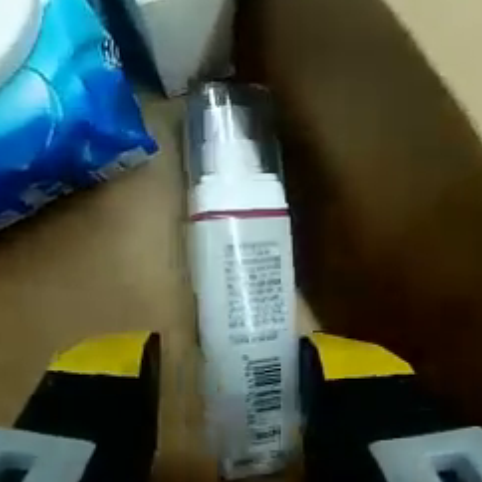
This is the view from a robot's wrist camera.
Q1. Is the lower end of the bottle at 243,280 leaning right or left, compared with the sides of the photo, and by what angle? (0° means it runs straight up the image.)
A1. 4° right

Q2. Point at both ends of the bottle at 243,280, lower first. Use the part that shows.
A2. 255,476 and 227,81

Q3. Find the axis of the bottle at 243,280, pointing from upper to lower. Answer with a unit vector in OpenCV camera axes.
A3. [0.07, 1.00, -0.02]

